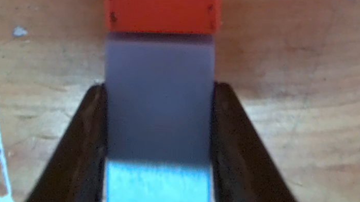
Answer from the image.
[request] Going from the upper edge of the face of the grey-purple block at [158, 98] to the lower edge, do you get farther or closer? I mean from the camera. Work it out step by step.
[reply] Normal (right, down, forward): (0.01, 0.49, -0.87)
Result: farther
